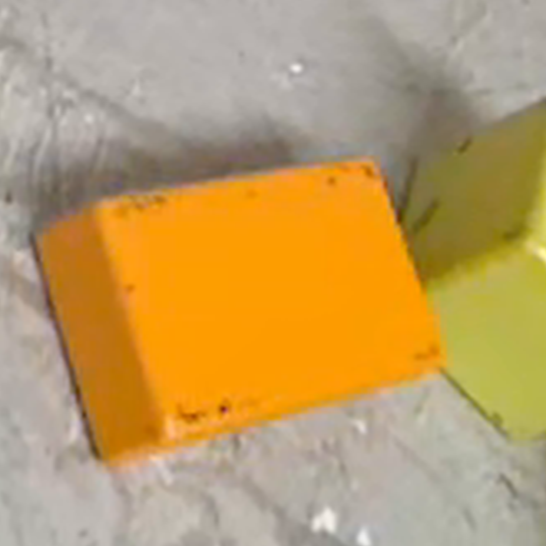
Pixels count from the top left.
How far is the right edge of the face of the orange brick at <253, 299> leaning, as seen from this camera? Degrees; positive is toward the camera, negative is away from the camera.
-46
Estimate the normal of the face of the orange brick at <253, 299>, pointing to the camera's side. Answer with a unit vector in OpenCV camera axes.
(0.70, -0.28, -0.65)
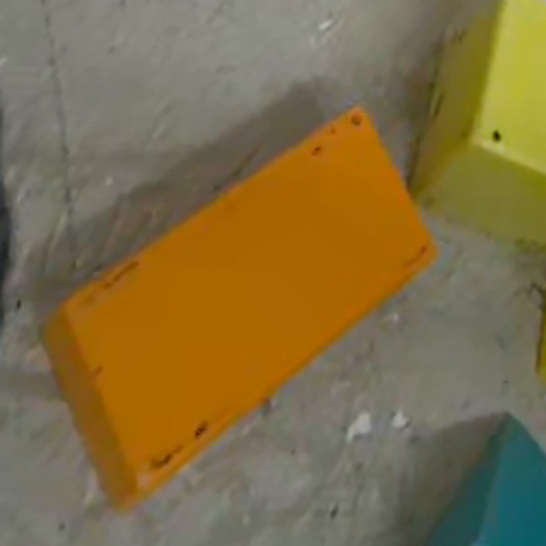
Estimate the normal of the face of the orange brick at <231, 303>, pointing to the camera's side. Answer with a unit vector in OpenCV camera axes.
(0.33, -0.24, -0.91)
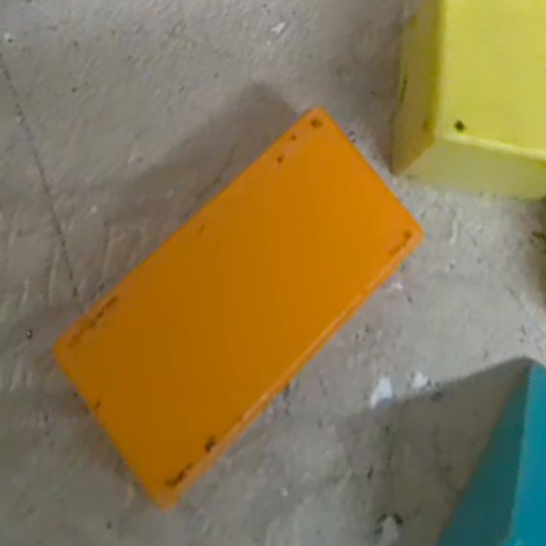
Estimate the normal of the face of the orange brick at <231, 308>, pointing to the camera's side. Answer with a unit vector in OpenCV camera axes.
(0.17, -0.13, -0.98)
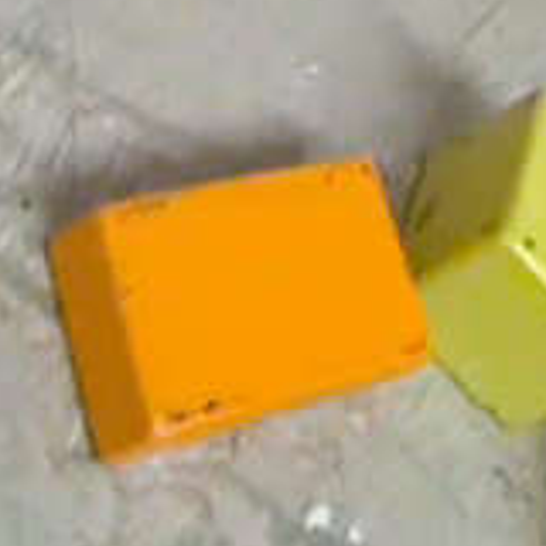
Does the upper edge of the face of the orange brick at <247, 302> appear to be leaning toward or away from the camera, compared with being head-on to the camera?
away
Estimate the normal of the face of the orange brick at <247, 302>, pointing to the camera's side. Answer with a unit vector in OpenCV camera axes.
(0.65, -0.27, -0.71)
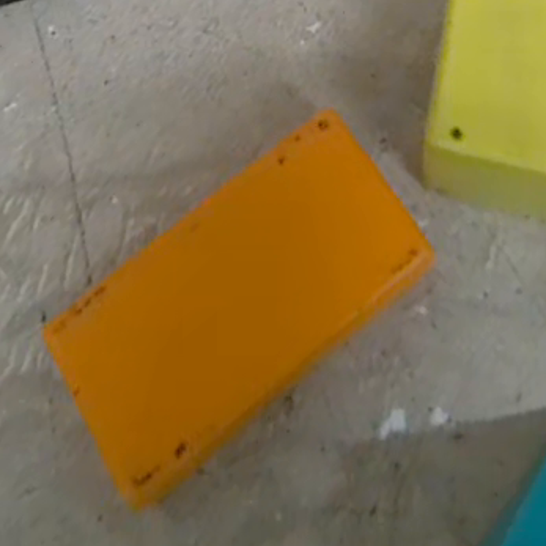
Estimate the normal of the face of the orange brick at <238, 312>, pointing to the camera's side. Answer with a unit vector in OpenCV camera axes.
(-0.10, -0.14, -0.98)
